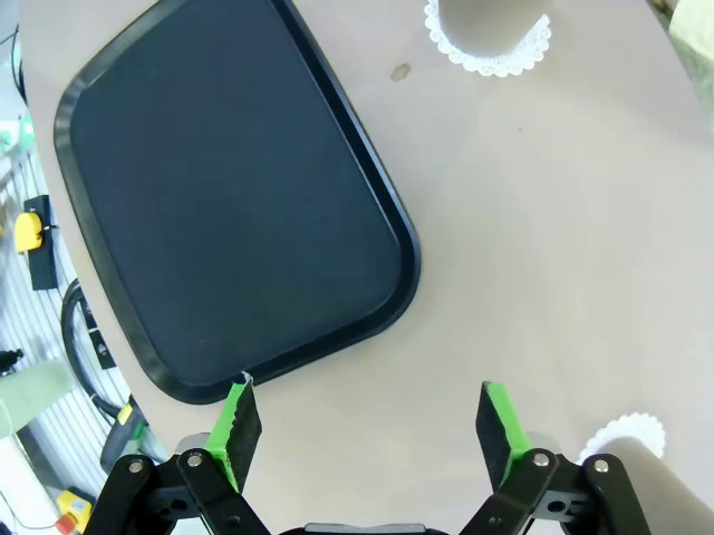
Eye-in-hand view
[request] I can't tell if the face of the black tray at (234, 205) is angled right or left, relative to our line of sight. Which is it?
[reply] left
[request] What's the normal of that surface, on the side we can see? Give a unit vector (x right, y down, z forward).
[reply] [-0.16, 0.13, -0.98]
